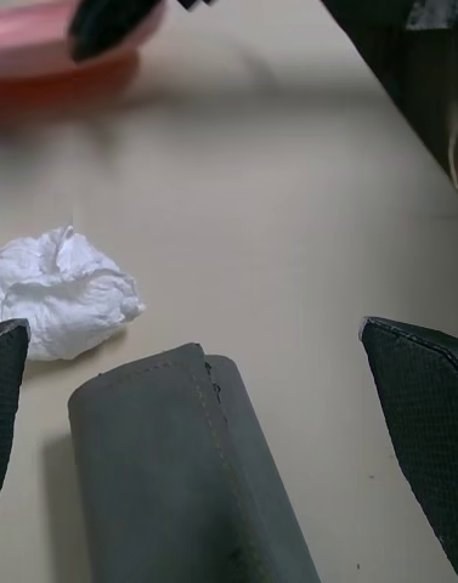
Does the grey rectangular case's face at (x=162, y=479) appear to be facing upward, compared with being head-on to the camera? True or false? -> true
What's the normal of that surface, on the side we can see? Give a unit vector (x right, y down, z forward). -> [-0.06, -0.60, -0.80]
